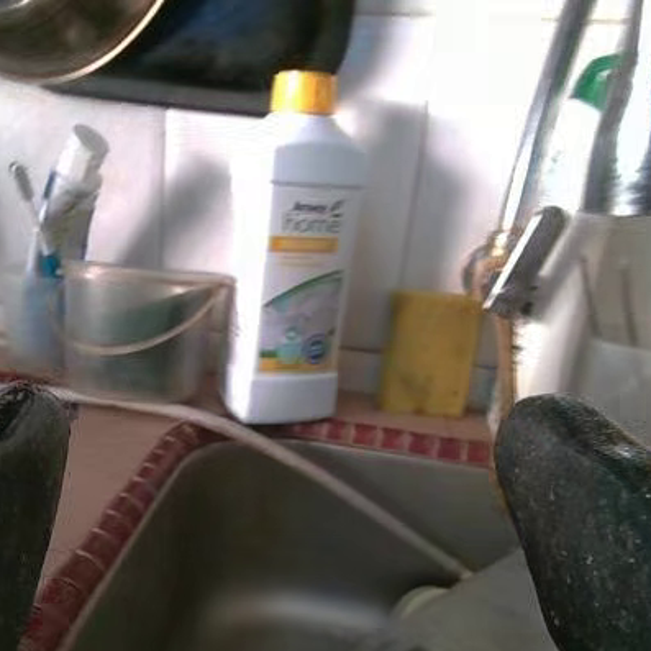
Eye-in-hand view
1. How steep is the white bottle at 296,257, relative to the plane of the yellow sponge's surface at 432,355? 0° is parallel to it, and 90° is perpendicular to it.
1 deg.
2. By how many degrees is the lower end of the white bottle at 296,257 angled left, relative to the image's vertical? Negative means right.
6
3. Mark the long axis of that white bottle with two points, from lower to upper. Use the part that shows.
279,425 and 314,72
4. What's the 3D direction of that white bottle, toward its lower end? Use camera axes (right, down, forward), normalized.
(-0.11, 0.97, 0.21)
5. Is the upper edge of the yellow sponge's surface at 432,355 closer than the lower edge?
Yes.
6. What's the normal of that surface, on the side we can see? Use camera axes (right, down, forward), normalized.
(-0.03, 0.20, -0.98)
